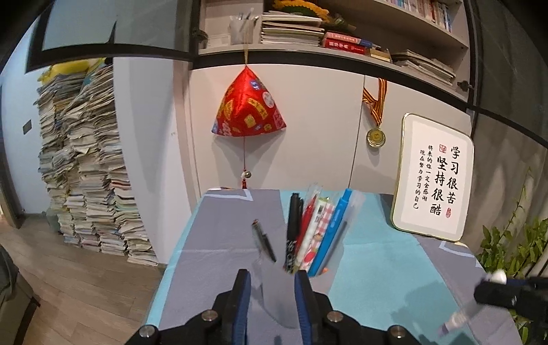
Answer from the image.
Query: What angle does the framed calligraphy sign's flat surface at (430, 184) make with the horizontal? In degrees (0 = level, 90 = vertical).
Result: 65°
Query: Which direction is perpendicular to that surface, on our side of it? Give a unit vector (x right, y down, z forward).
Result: x=-0.25, y=-0.07, z=-0.96
